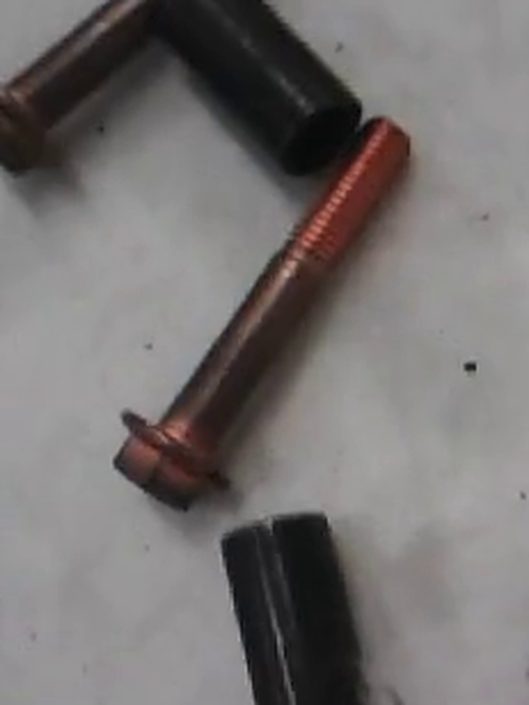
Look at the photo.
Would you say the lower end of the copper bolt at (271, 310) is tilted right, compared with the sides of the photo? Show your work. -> Ends: lower (145, 491); upper (398, 127)
Result: No.
